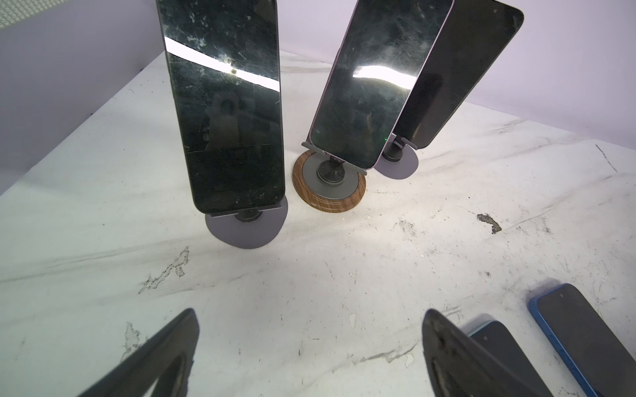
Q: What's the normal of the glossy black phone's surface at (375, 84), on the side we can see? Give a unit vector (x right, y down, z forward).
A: x=-0.18, y=0.29, z=-0.94
